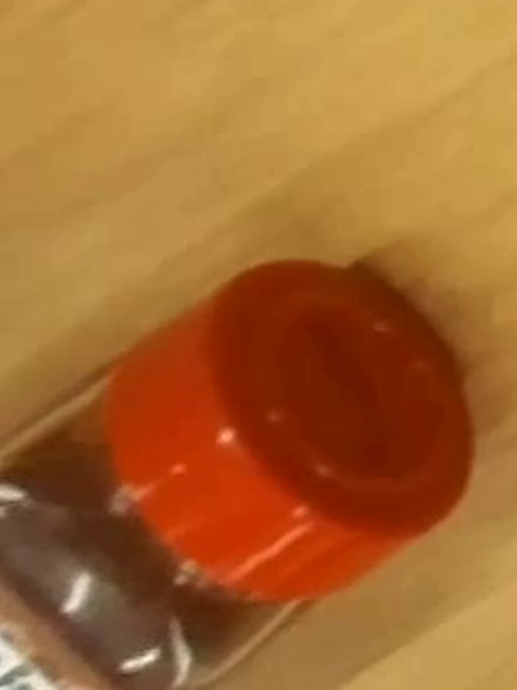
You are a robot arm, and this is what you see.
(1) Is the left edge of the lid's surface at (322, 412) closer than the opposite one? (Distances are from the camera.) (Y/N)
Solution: Y
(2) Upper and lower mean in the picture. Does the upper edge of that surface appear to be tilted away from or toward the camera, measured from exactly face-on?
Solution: away
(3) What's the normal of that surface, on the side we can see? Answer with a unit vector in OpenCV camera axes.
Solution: (0.59, -0.48, -0.64)
